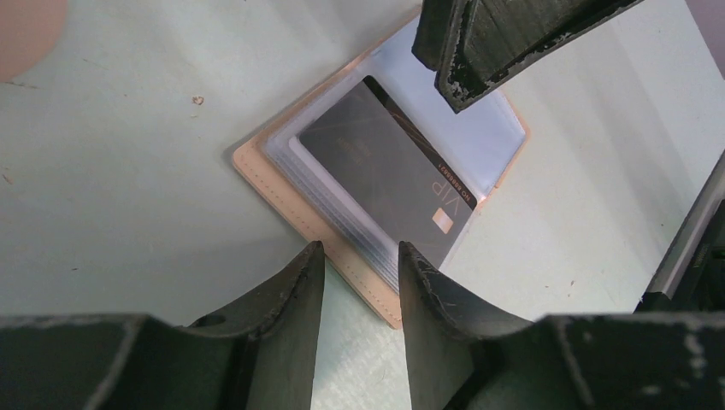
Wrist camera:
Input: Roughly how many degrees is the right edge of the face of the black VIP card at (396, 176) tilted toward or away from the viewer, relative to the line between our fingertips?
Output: Away from the viewer by 30°.
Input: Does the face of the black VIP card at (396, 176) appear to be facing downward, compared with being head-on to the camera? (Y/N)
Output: N
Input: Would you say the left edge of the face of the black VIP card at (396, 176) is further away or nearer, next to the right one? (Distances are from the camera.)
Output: Nearer.
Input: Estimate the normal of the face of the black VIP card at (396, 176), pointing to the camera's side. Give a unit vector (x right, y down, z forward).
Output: [0.49, -0.22, -0.84]
